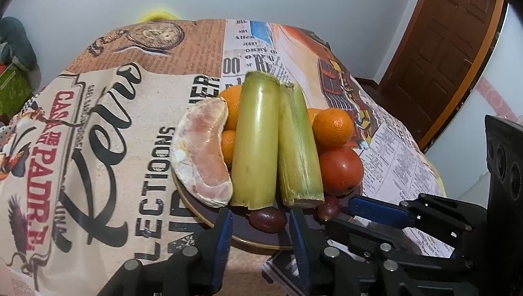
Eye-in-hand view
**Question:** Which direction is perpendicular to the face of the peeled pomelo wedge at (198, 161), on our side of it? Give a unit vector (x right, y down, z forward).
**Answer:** [0.15, -0.60, -0.78]

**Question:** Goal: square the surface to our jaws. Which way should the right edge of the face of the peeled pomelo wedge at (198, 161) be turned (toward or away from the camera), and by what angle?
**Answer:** turn it toward the camera by 8 deg

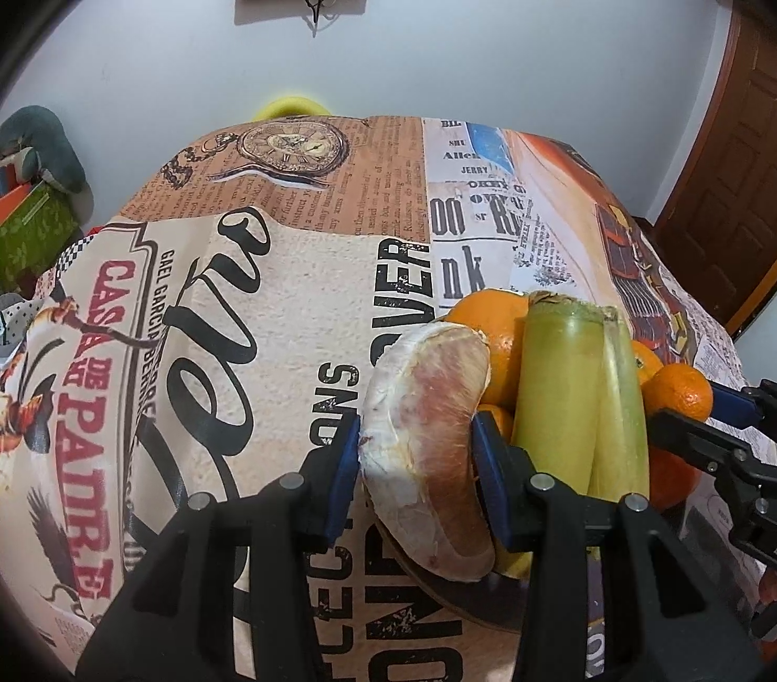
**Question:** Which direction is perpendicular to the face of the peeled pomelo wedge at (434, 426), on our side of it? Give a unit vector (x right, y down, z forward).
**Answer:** [0.31, -0.42, -0.85]

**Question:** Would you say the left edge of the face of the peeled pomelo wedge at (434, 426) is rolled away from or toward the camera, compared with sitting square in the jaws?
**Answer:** toward

